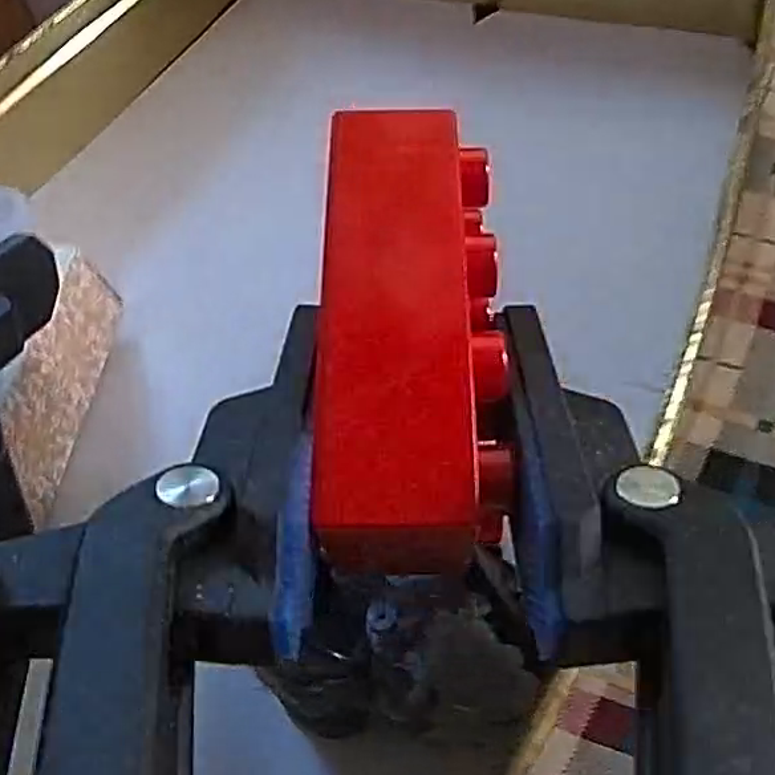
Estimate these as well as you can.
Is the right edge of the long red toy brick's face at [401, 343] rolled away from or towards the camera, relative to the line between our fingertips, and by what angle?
towards the camera by 2 deg

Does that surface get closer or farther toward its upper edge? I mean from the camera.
farther

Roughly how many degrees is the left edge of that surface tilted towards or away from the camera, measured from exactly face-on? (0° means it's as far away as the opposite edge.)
away from the camera by 3 deg

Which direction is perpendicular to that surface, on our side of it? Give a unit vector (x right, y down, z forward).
x=-0.06, y=-0.41, z=-0.91

